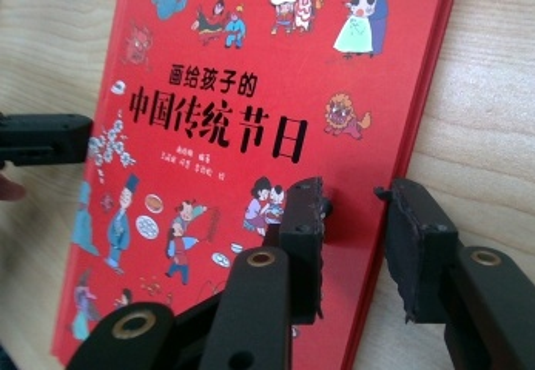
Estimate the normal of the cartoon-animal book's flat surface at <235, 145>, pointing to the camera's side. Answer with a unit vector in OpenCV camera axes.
x=-0.60, y=-0.04, z=-0.80
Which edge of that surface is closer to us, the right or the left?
Right
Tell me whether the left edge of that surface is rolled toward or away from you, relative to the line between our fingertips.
Away
